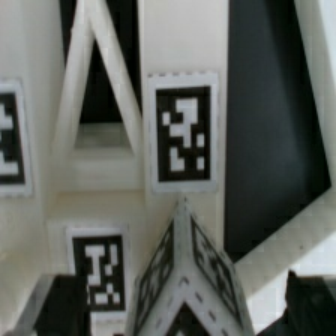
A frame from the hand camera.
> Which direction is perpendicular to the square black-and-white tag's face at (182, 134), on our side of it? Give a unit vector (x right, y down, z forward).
x=-0.02, y=0.29, z=-0.96
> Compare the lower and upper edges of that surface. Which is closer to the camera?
the upper edge
